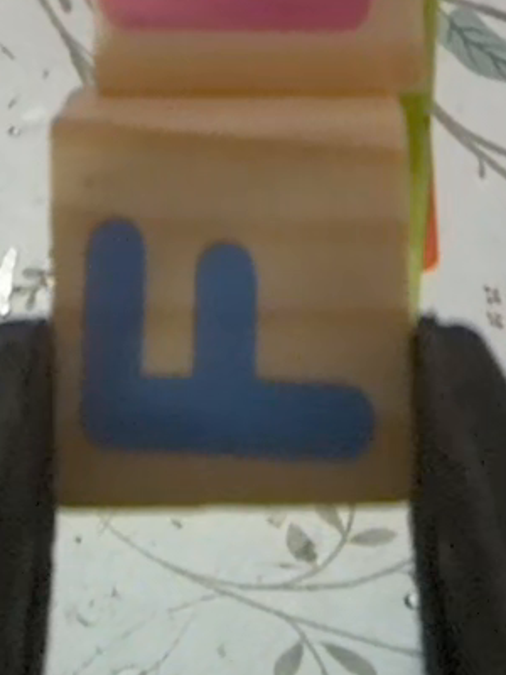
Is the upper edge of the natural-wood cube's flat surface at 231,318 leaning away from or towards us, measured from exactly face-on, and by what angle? 19° towards us
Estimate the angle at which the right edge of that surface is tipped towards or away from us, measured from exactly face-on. 3° towards us
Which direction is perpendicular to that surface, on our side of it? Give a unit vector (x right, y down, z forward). (-0.03, 0.33, -0.94)
